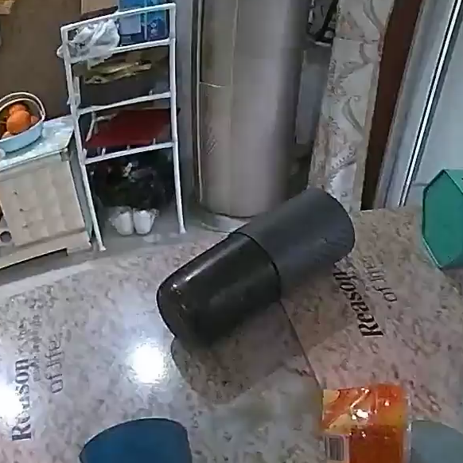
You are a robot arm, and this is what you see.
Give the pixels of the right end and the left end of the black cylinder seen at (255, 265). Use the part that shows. (346, 210) and (168, 327)
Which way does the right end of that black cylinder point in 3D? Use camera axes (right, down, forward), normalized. (0.77, -0.47, 0.43)
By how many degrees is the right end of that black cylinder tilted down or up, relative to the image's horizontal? Up by 33°
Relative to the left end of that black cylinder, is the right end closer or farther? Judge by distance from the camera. Farther
